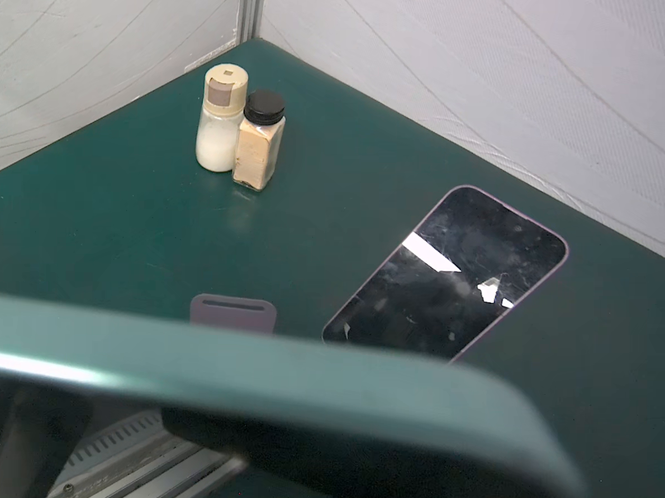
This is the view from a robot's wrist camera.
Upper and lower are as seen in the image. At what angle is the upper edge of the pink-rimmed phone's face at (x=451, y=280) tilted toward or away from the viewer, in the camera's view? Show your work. Normal (right, down, forward): x=-0.21, y=-0.06, z=-0.98
Result: 0 degrees
